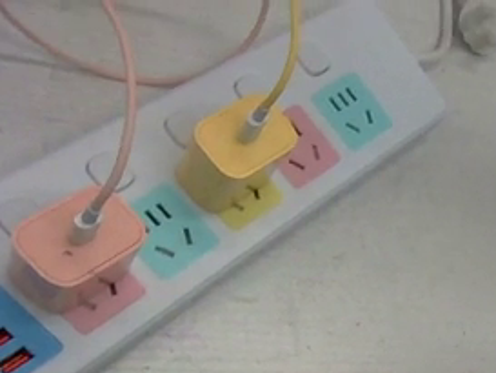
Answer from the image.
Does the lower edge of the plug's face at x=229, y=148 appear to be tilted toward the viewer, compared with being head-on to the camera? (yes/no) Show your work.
Normal (right, down, forward): x=0.28, y=-0.34, z=-0.90
Result: Yes.
